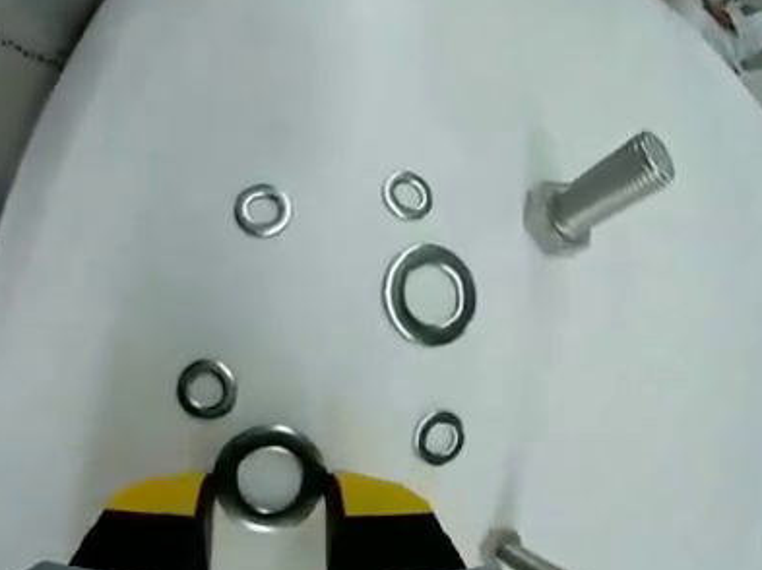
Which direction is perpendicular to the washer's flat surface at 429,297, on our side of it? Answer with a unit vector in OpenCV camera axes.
(0.28, -0.23, -0.93)
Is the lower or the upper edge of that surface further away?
The upper edge.
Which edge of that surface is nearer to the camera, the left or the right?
The left edge.
